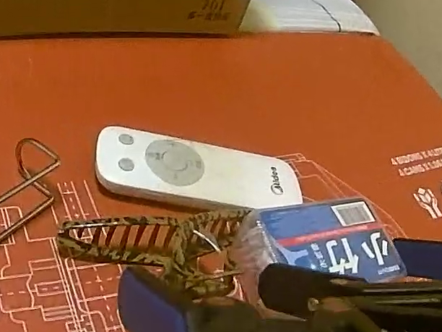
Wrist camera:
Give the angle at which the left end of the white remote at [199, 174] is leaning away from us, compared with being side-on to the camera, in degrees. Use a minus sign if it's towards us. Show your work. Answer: Ends: left [94, 157]; right [304, 191]
Axis, right to left (right, down, forward): x=-0.92, y=-0.15, z=-0.36
Result: -20
